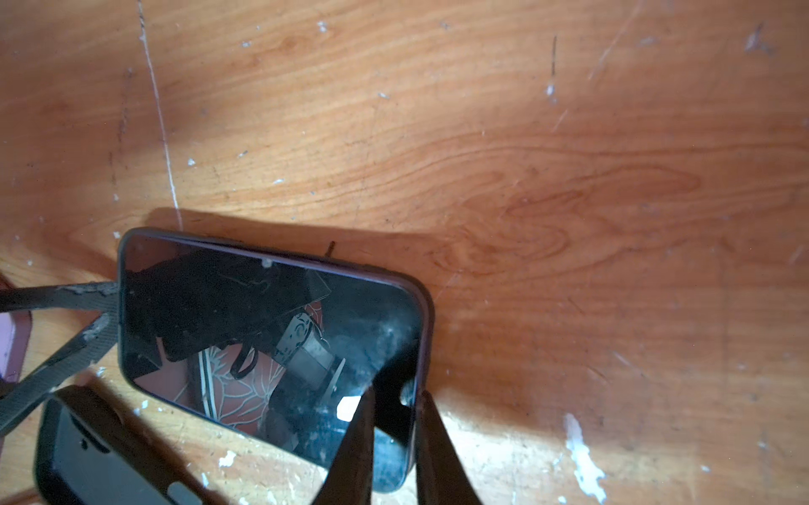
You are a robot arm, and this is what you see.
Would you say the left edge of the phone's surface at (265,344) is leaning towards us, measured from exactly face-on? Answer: no
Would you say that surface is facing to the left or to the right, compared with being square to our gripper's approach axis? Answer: left
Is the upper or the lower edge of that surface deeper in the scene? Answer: lower
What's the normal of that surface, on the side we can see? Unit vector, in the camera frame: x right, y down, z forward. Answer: x=-0.25, y=0.13, z=-0.96
